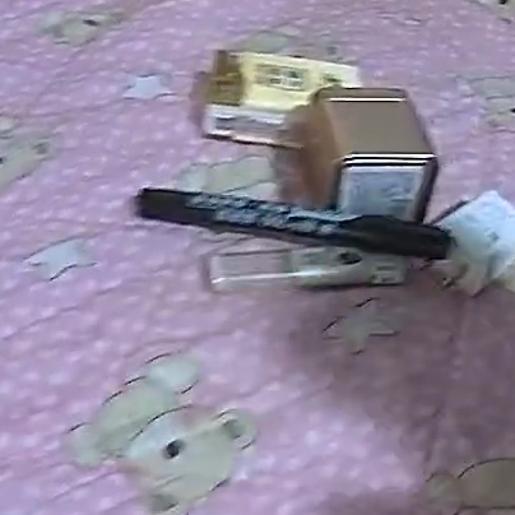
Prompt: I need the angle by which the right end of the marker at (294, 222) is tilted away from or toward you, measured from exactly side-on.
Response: 7 degrees toward.

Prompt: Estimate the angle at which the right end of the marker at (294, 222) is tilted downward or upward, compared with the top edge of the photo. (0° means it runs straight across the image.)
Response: 8 degrees down.

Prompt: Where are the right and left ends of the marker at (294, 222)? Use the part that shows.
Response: (452, 248) and (135, 202)

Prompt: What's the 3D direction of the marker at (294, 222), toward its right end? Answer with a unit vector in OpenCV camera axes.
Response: x=0.98, y=0.14, z=-0.16

